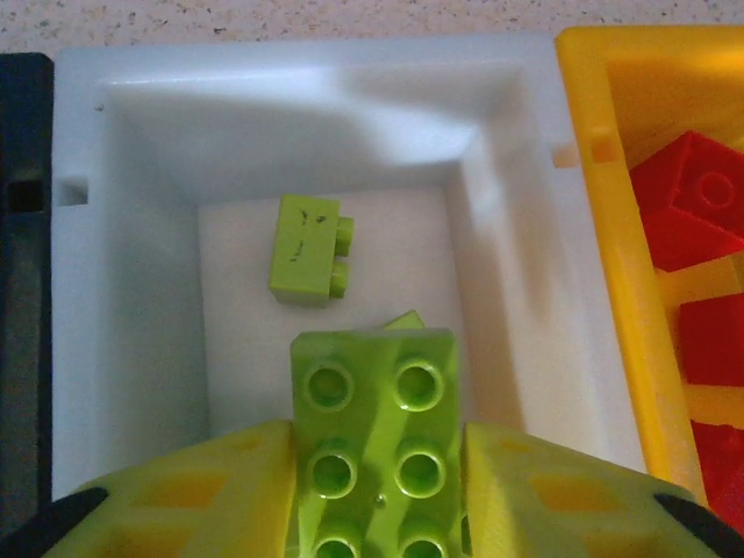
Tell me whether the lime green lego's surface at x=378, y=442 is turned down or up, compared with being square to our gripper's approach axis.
Up
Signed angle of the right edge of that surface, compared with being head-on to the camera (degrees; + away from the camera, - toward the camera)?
1
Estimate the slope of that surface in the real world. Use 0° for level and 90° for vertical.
15 deg
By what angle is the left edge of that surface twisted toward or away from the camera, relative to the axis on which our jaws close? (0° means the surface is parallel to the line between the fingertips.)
2 deg toward the camera
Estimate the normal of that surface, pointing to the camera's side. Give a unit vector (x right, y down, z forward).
(0.01, 0.06, -1.00)
